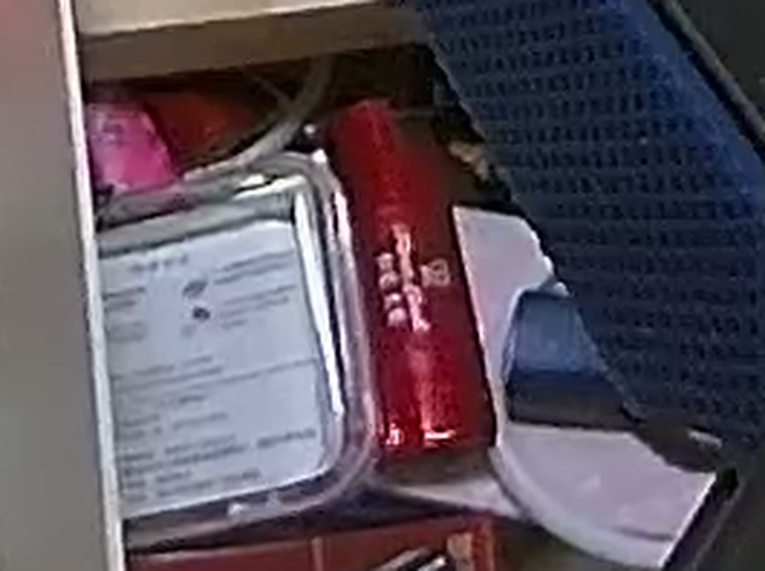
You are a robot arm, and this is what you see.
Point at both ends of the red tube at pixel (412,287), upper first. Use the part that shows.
(373,97) and (444,477)
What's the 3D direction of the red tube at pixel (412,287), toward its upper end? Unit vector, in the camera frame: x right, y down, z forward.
[-0.19, -0.86, 0.48]
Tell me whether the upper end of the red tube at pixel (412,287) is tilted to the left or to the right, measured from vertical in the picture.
Left
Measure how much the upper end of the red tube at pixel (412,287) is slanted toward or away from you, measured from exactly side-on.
Away by 28 degrees
